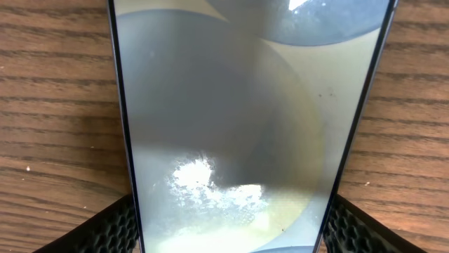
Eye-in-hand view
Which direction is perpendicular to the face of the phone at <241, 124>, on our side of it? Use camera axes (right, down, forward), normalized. x=-0.02, y=0.39, z=-0.92
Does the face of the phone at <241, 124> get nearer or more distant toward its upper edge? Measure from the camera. nearer
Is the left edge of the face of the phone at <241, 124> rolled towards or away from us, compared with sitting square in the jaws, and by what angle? away by 1°
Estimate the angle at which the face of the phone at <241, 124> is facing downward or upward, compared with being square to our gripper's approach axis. up by 3°
